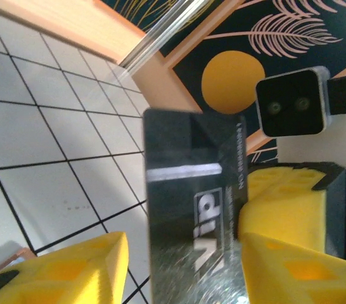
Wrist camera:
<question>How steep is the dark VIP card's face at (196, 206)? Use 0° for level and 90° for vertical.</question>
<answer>41°</answer>
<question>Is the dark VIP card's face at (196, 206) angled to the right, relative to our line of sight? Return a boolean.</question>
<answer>true</answer>
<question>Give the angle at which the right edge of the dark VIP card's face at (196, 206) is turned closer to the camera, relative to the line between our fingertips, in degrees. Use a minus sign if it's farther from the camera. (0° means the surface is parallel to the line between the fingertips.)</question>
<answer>-42</answer>
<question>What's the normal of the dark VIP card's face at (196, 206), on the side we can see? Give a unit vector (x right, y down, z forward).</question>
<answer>[0.64, 0.01, -0.77]</answer>
